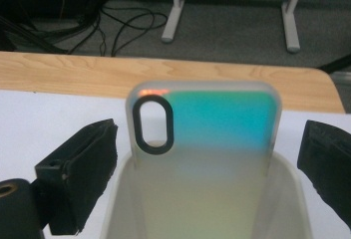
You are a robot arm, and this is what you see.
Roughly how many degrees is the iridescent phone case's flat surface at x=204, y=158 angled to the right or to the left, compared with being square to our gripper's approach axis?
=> left by 1 degree
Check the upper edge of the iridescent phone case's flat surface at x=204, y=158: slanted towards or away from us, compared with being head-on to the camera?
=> towards
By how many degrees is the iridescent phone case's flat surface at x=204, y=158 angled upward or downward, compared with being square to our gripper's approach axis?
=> down by 11 degrees
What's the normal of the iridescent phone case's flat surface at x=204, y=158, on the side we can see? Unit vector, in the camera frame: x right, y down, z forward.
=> (-0.05, 0.48, -0.87)
